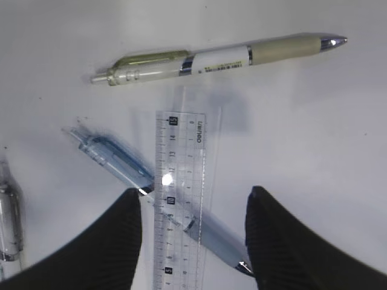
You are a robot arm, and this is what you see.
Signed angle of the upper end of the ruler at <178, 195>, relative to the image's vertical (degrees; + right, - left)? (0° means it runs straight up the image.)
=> 0
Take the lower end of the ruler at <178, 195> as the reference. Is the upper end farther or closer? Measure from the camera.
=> closer
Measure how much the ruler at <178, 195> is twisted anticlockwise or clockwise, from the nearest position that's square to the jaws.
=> 1° clockwise
